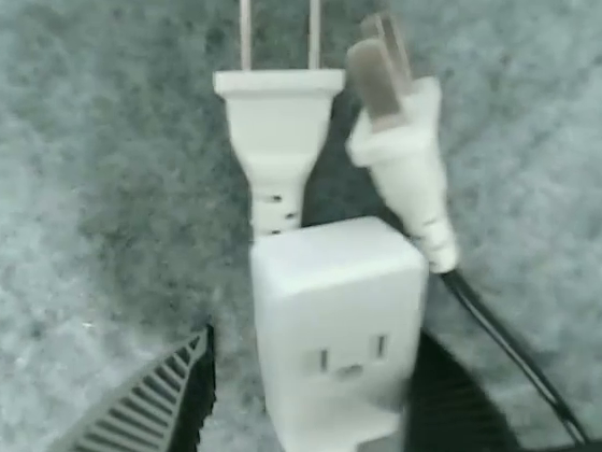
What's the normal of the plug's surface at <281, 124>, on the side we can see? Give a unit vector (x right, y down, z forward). x=0.04, y=0.32, z=-0.95
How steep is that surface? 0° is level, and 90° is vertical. 4 degrees.
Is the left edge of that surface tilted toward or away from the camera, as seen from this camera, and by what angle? 0 degrees.
